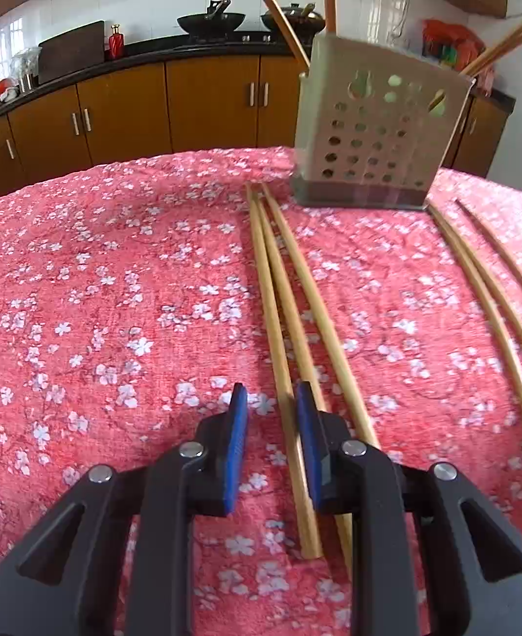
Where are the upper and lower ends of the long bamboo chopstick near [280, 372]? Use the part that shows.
[249, 184] and [312, 559]
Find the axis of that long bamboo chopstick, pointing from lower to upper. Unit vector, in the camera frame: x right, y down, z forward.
x=-0.11, y=-0.79, z=0.60
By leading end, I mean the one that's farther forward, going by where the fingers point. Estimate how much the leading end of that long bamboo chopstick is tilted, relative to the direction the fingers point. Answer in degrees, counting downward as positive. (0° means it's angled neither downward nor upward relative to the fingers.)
-38
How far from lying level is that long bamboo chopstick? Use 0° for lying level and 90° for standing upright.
0°.
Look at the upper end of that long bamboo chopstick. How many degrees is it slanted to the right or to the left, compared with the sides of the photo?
Left by 9°.
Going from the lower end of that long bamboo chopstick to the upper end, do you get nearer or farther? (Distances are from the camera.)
Farther.
